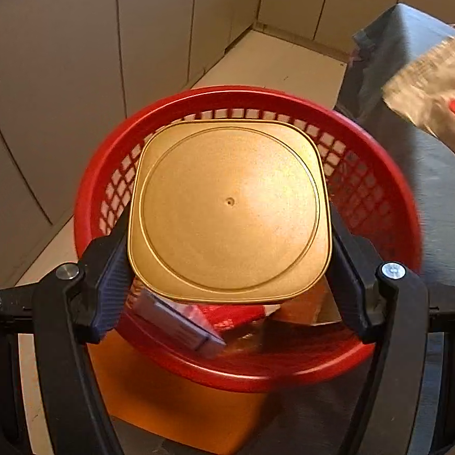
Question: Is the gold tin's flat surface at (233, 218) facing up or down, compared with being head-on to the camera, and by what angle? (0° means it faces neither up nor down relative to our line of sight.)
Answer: up by 17 degrees

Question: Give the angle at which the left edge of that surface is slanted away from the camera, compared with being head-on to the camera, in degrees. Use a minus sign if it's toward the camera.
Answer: -2

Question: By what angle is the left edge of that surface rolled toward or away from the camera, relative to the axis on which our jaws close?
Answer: 0 degrees

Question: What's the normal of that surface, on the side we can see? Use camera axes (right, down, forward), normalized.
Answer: (0.01, -0.26, -0.97)

